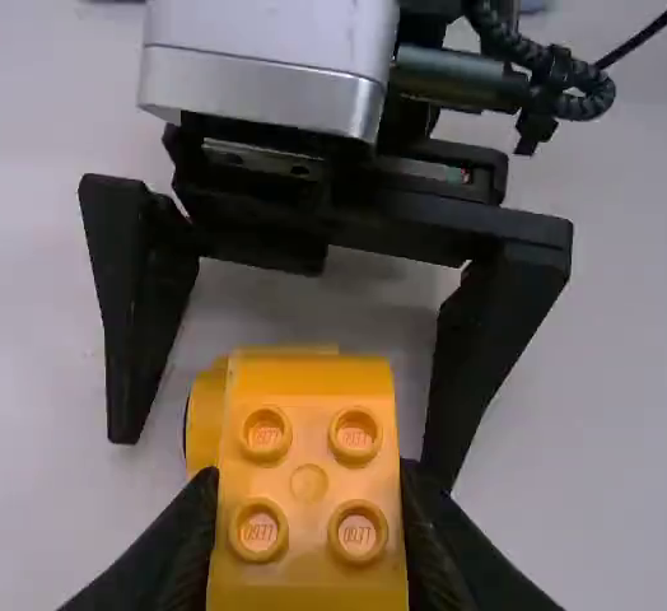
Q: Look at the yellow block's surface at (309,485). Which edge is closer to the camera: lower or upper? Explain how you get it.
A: Normal (right, down, forward): [0.03, -0.50, -0.87]
Result: Lower
